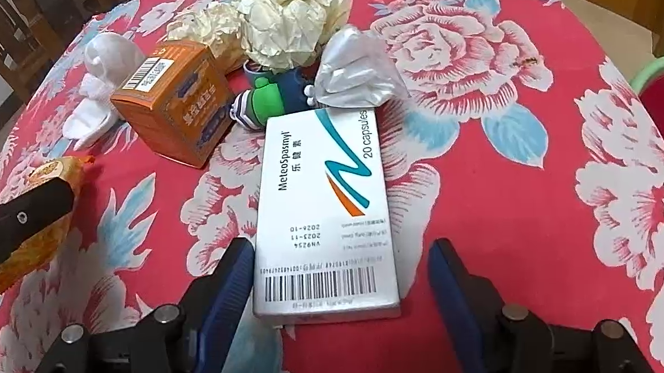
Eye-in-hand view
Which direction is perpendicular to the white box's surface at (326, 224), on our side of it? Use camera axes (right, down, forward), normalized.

x=-0.17, y=-0.48, z=-0.86

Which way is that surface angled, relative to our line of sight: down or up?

up

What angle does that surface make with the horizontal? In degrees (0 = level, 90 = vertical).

3 deg

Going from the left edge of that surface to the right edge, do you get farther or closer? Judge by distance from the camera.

closer

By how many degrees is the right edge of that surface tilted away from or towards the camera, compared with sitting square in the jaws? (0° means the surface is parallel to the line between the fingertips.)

9 deg towards the camera

